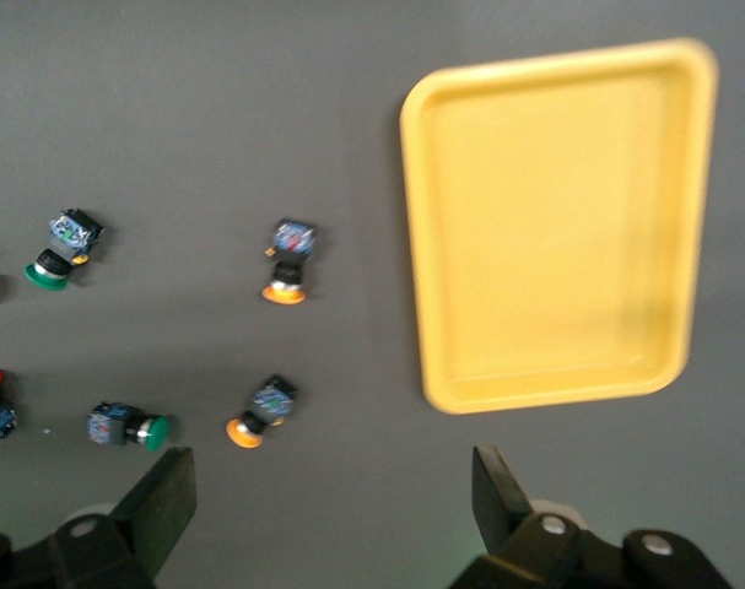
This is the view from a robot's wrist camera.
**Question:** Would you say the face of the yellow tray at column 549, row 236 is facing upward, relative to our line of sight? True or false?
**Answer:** false

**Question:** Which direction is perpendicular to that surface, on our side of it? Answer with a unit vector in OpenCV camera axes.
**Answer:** [0.03, 0.31, -0.95]

